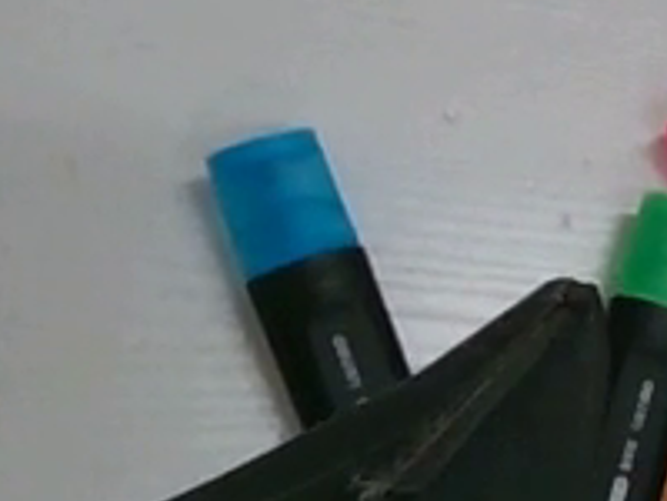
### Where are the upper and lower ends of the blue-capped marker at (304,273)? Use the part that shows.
(248,139) and (358,406)

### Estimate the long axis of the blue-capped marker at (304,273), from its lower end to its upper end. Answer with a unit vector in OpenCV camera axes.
[-0.36, -0.90, 0.23]

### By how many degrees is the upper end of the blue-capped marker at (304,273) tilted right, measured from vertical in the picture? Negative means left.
-22

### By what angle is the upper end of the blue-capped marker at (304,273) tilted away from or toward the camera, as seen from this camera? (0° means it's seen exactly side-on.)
Away from the camera by 13 degrees

